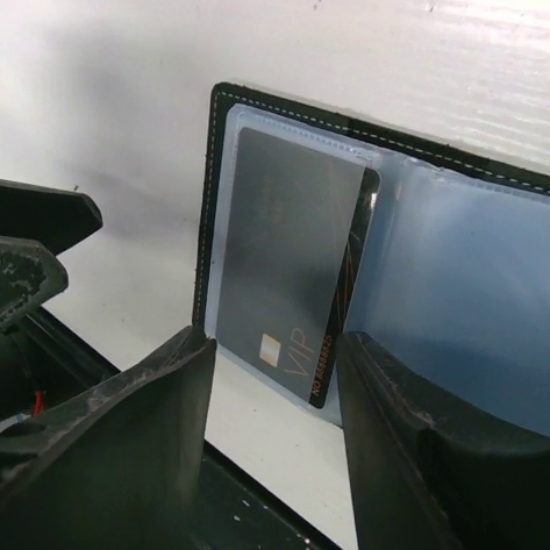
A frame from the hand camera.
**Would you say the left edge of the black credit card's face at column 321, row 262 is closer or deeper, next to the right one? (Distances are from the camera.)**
Deeper

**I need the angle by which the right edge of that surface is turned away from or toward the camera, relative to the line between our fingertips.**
42° toward

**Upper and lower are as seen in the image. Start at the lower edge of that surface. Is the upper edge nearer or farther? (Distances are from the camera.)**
Nearer

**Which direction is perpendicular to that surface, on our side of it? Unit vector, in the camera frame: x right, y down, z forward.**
x=-0.67, y=0.22, z=-0.71

